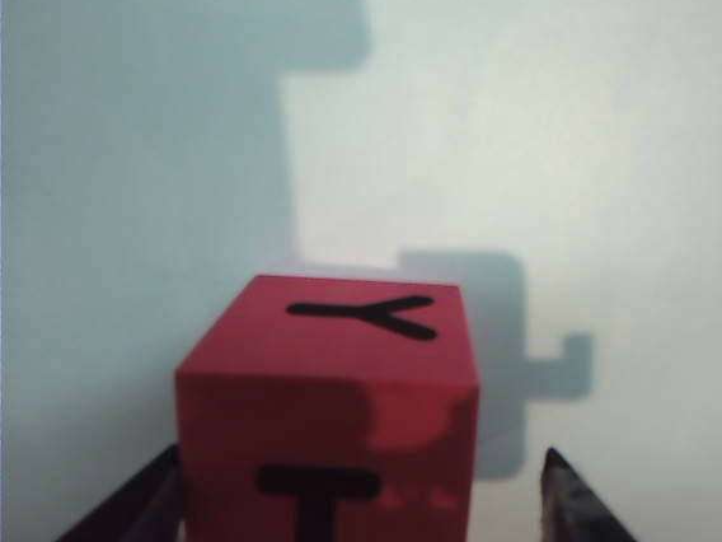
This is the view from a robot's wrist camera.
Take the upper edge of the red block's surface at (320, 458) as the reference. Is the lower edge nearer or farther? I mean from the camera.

farther

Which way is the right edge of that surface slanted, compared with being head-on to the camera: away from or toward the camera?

toward

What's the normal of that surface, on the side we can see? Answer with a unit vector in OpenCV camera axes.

x=-0.08, y=0.26, z=-0.96

